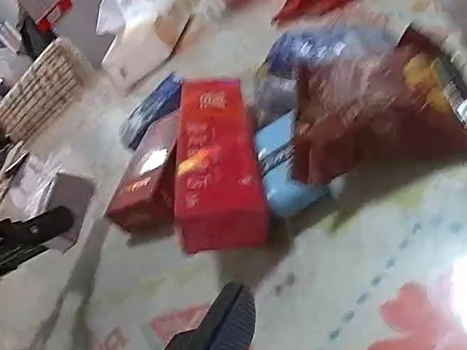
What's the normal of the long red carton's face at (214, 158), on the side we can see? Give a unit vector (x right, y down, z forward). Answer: x=-0.07, y=-0.79, z=-0.61
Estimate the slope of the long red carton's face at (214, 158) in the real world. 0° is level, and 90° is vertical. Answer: 35 degrees.
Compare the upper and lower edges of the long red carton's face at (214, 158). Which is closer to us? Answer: Lower.
